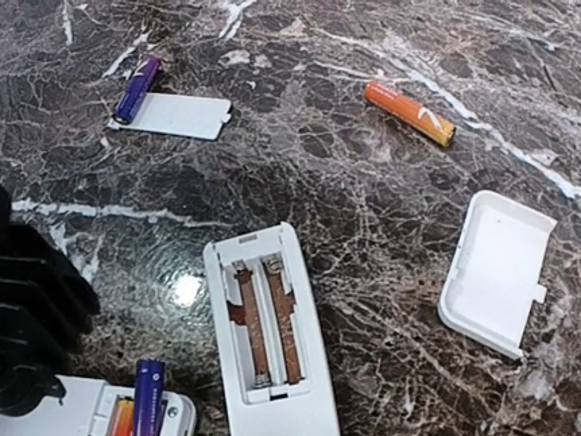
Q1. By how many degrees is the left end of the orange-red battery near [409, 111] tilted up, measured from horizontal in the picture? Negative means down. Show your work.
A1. Ends: left [366, 87]; right [452, 137]
Result: 30

